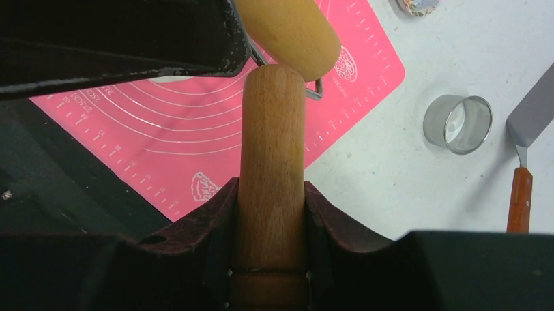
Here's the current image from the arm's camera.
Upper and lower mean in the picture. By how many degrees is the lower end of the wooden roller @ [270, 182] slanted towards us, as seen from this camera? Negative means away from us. 16
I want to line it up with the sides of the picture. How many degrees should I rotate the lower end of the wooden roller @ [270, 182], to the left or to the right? Turn it right by 2°.
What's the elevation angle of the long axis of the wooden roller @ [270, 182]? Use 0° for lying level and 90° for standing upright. 35°.
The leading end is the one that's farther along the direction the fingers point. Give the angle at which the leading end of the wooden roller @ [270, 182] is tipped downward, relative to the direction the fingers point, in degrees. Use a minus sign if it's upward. -19
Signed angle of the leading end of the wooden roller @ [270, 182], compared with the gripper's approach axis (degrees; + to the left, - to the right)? -1
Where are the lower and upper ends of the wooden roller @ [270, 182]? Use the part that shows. [267, 310] and [273, 64]
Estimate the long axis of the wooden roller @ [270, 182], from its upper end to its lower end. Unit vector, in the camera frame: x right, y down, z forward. x=-0.02, y=0.95, z=-0.33
